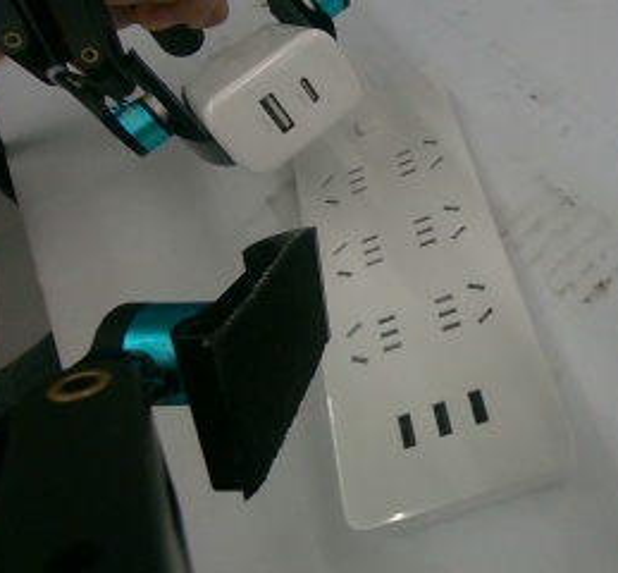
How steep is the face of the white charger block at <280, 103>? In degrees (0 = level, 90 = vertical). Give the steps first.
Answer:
Normal (right, down, forward): [0.28, 0.36, -0.89]
Up: [-0.46, -0.45, -0.77]
Result: 67°
